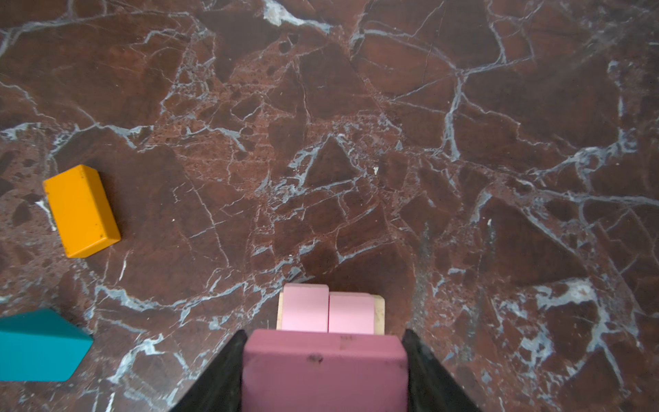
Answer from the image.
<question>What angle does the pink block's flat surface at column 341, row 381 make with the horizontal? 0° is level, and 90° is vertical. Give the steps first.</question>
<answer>Normal (right, down, forward): (0.06, -0.02, -1.00)
Up: (0.08, -0.18, -0.98)
Result: 9 degrees</answer>
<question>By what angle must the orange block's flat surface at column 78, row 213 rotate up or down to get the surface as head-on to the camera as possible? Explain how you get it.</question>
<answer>Normal (right, down, forward): (0.05, -0.16, -0.99)
Result: turn it down by 11 degrees</answer>
